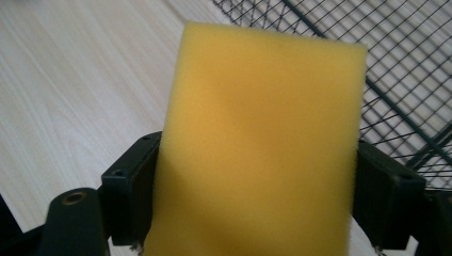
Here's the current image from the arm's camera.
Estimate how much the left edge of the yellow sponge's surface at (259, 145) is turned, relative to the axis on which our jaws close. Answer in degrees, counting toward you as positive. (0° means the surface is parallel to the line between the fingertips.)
-2

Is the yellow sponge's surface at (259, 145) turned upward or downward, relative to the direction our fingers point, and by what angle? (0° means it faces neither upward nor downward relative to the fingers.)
22° up

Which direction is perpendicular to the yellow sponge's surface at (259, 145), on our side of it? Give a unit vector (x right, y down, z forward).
(-0.03, -0.07, -1.00)

